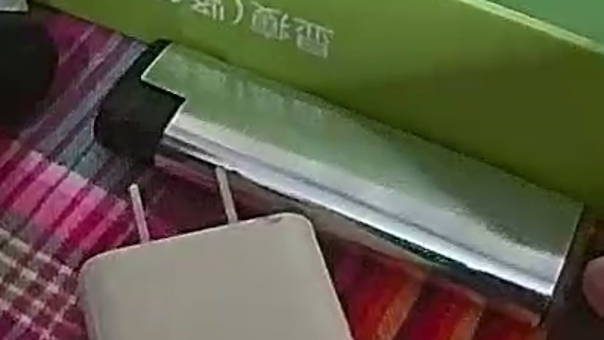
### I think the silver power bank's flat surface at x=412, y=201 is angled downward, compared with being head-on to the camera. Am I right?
nope

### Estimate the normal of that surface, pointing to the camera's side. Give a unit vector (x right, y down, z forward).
x=0.01, y=-0.61, z=-0.79

